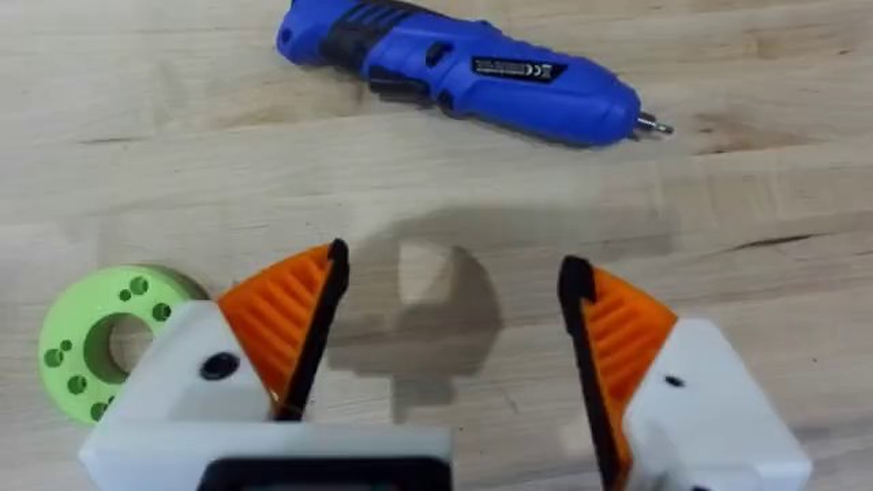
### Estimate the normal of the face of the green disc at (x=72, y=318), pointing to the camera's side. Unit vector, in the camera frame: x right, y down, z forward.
[0.00, -0.07, -1.00]

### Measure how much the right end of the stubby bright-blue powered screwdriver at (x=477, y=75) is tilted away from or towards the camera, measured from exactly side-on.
Towards by 3 degrees

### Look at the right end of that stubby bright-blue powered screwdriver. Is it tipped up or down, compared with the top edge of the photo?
Down

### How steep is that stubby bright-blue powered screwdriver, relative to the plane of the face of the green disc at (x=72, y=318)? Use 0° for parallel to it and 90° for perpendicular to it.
1 degree

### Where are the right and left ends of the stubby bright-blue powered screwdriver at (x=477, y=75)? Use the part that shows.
(x=672, y=130) and (x=279, y=20)

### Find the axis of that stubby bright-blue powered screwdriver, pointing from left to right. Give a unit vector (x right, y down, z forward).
[0.96, 0.28, -0.03]

